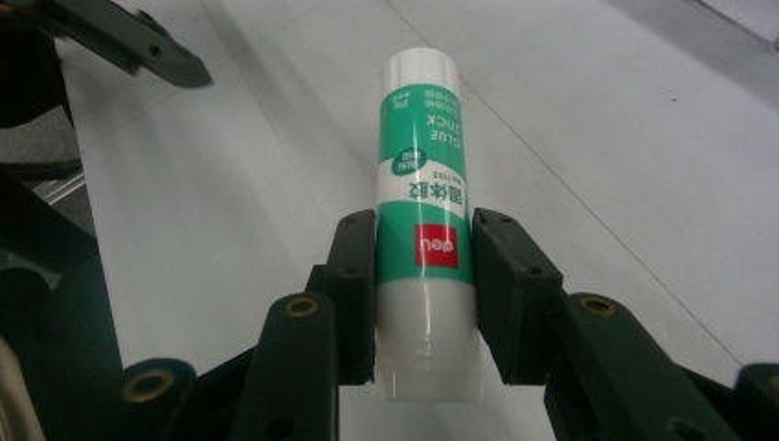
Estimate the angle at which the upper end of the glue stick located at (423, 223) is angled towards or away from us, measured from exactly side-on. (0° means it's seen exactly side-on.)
23° away

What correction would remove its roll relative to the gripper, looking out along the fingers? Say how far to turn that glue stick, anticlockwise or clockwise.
turn it 1° clockwise

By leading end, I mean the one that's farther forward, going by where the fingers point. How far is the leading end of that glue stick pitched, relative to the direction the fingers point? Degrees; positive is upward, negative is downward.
53

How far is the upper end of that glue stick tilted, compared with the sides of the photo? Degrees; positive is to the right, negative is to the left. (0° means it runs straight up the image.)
-2

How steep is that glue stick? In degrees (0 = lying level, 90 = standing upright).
4°

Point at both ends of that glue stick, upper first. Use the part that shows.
(416, 48) and (430, 399)

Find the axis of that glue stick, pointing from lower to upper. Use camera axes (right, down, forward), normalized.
[-0.01, -0.94, 0.33]

